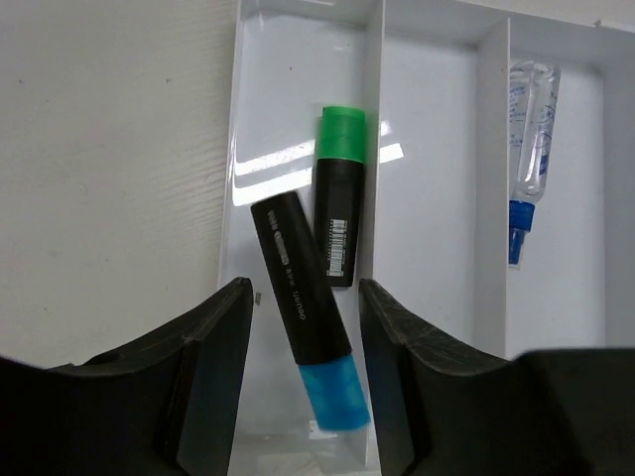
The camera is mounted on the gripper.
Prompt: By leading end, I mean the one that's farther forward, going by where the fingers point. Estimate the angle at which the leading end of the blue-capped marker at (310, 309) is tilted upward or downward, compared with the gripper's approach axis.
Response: 42 degrees up.

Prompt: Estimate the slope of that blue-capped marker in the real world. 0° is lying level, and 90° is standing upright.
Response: 4 degrees.

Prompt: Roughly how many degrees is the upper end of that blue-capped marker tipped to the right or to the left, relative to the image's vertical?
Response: 17 degrees left.

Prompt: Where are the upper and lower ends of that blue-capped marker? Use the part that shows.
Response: (276, 195) and (347, 432)

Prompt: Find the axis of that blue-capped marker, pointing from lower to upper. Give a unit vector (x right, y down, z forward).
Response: (-0.28, -0.96, -0.04)

